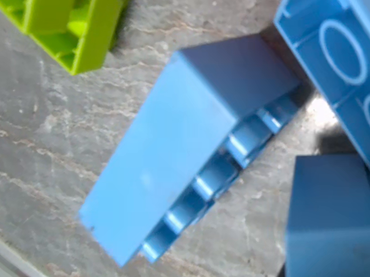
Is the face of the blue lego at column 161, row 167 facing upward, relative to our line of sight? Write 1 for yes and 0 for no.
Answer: 0
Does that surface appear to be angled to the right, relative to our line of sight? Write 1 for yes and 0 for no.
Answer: 0
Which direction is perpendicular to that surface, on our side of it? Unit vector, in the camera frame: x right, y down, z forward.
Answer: [-0.66, 0.37, -0.66]
